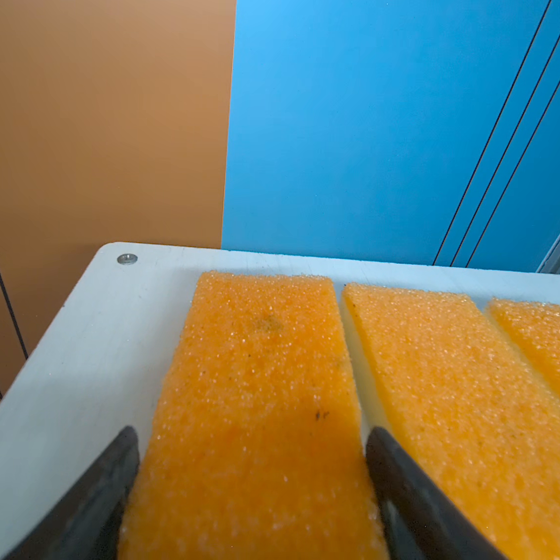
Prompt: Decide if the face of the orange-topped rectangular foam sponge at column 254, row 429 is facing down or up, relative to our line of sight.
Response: Up.

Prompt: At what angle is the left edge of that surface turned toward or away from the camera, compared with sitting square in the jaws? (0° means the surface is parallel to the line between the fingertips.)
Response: 4° toward.

